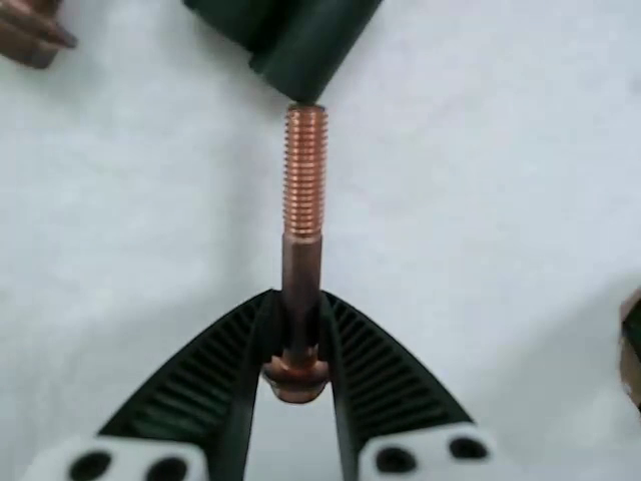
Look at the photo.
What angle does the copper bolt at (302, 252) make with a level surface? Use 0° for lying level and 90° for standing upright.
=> 1°
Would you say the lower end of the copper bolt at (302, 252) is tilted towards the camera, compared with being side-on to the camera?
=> no
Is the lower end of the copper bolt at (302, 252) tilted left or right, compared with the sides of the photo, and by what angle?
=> 2° left
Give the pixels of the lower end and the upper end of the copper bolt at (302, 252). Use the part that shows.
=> (297, 402) and (308, 105)
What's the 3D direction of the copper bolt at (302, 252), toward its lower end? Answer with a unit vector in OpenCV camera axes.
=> x=-0.05, y=0.93, z=0.37
